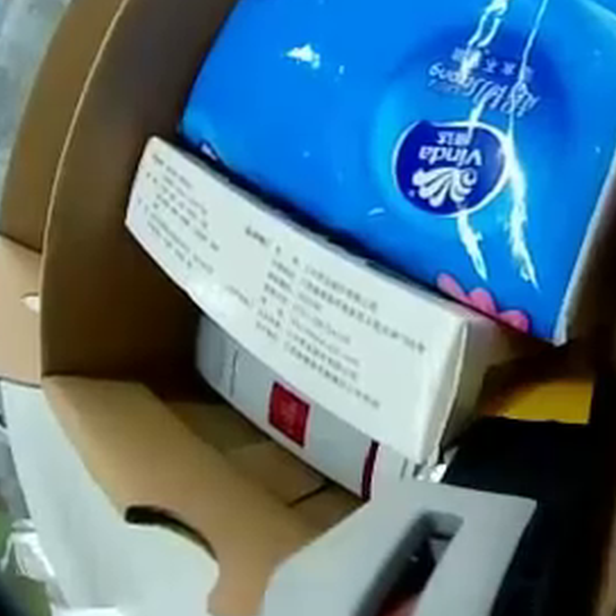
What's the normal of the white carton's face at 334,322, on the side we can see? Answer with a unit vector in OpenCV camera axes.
[-0.65, -0.02, -0.76]
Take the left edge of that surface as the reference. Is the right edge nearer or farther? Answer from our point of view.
Nearer.
